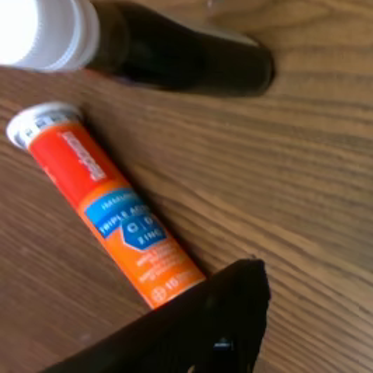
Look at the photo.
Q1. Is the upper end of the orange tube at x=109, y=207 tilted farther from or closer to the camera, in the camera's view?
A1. Farther.

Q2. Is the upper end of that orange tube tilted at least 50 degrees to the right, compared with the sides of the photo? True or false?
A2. False.

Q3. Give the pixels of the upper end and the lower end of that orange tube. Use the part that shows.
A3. x=33, y=107 and x=178, y=298

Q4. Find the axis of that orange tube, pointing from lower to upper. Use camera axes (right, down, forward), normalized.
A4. x=-0.54, y=-0.74, z=0.40

